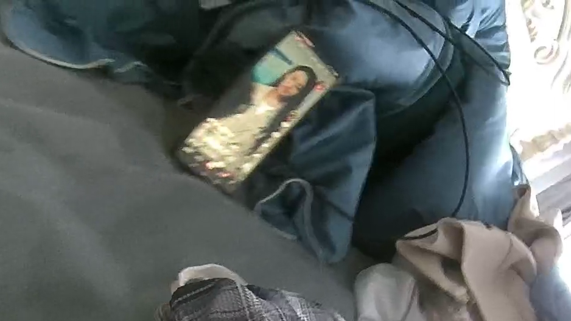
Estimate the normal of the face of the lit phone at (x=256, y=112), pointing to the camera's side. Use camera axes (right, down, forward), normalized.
[0.51, 0.29, -0.81]
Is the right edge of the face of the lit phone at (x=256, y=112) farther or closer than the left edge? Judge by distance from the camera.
farther
